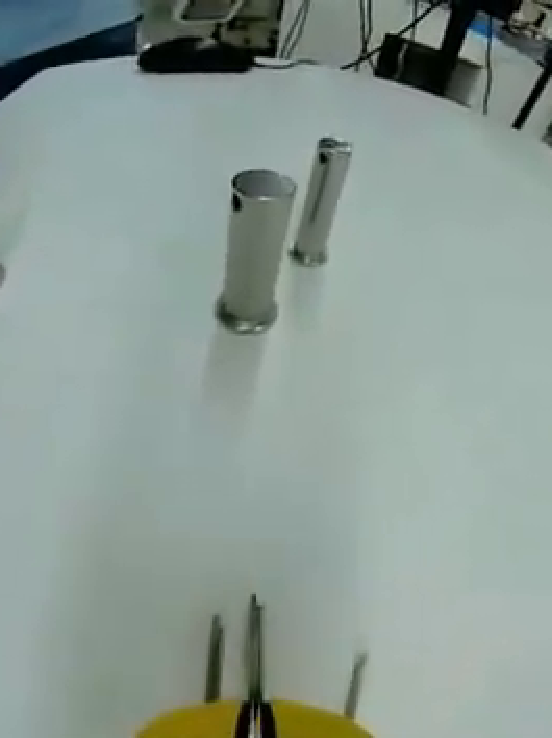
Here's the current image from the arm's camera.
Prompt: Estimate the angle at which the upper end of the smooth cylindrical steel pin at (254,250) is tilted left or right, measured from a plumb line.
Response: 0 deg.

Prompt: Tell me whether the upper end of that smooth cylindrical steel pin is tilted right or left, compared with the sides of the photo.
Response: Right.

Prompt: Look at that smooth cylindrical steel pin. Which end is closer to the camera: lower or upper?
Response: Upper.

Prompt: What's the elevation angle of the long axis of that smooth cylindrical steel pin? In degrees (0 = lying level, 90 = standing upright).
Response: 90 deg.

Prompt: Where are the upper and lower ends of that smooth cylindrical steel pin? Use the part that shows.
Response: (266,169) and (243,333)

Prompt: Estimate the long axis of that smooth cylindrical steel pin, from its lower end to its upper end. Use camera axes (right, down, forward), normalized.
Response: (0.15, -0.56, -0.82)

